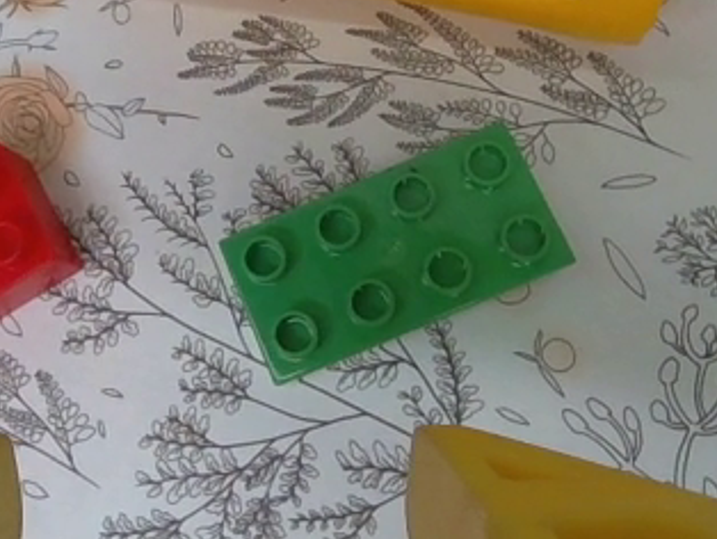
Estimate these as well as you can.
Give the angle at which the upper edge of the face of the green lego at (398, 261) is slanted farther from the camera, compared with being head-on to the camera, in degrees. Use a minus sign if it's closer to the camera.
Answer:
7
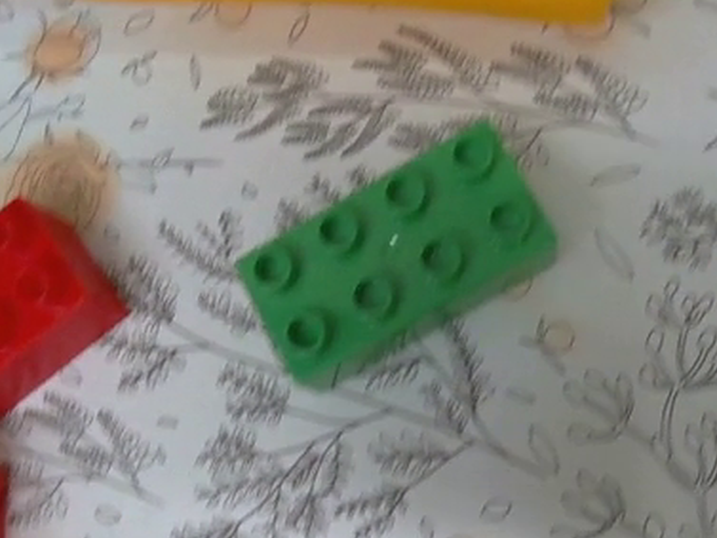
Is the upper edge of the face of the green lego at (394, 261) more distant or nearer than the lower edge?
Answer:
More distant
